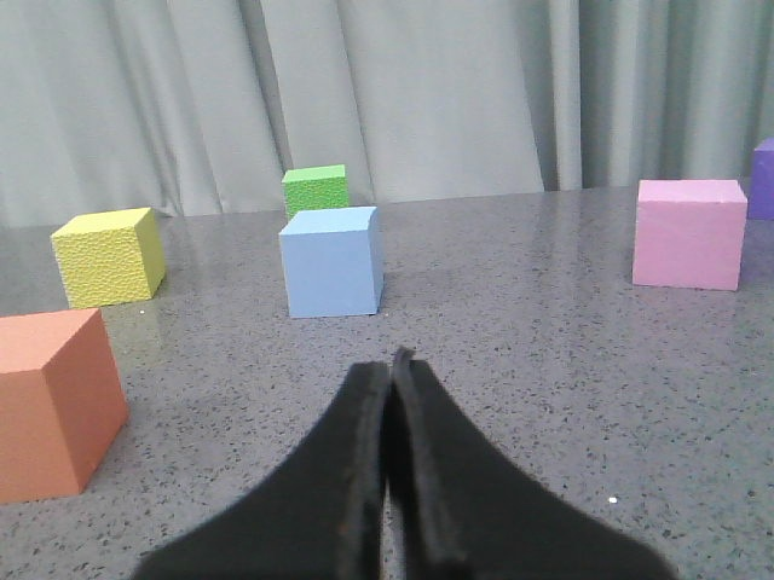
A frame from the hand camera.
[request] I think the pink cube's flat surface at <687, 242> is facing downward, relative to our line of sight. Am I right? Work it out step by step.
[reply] Normal (right, down, forward): x=-0.40, y=0.39, z=-0.83
Result: yes
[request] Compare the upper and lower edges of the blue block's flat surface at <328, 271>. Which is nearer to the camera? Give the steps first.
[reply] Normal (right, down, forward): x=-0.06, y=0.39, z=-0.92
Result: upper
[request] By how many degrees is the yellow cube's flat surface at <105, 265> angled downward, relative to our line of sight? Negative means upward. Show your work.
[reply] Normal (right, down, forward): x=0.19, y=0.37, z=-0.91
Result: 20
